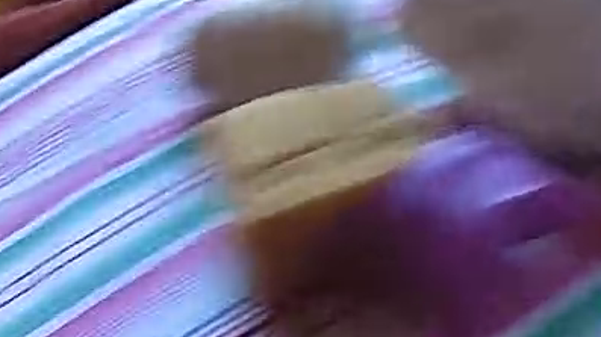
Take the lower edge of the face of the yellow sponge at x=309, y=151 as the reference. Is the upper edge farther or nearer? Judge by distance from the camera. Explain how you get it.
Normal (right, down, forward): x=-0.20, y=-0.78, z=-0.60
Result: farther
